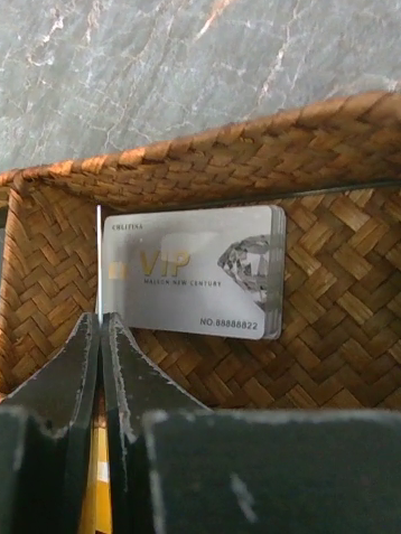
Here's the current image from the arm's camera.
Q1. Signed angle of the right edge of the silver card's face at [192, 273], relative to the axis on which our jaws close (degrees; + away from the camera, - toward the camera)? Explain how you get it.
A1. Normal (right, down, forward): (-0.44, -0.16, -0.89)
Line between the fingertips: (0.98, 0.00, 0.19)
Result: -36

